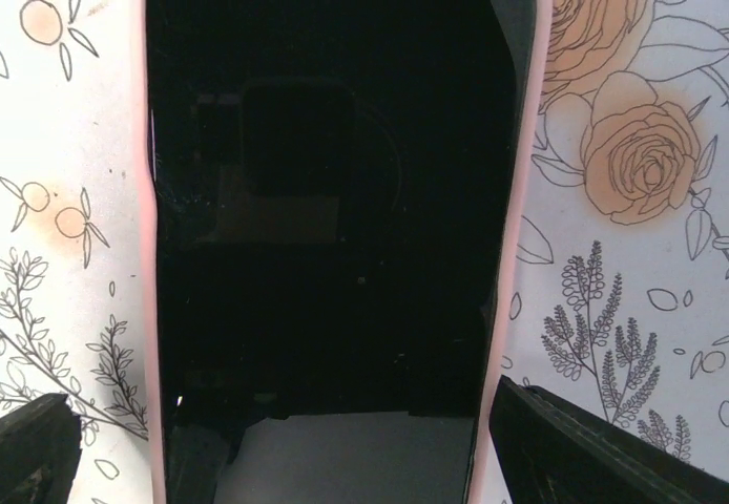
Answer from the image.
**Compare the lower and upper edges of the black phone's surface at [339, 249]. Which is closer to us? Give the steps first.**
Normal (right, down, forward): x=0.20, y=0.23, z=-0.95
Result: Upper

